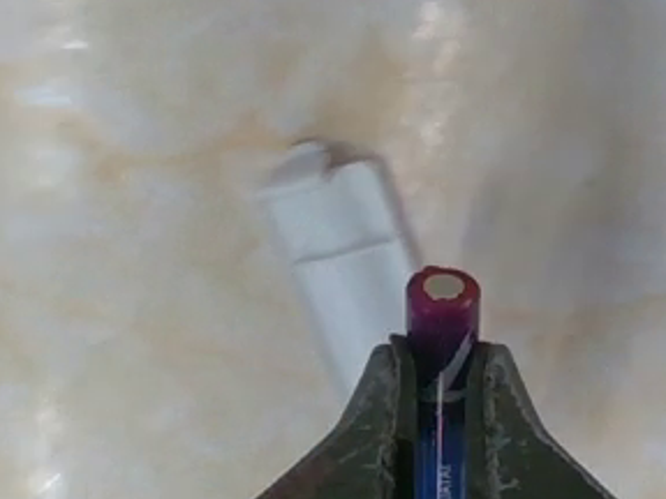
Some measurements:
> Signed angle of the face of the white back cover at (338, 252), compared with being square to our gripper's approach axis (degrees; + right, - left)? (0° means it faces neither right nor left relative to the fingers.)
-12
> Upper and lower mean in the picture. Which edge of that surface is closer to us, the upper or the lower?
Upper
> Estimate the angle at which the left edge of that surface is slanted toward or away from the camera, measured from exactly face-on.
Away by 19 degrees
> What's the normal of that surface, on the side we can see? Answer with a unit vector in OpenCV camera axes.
x=-0.31, y=0.40, z=-0.86
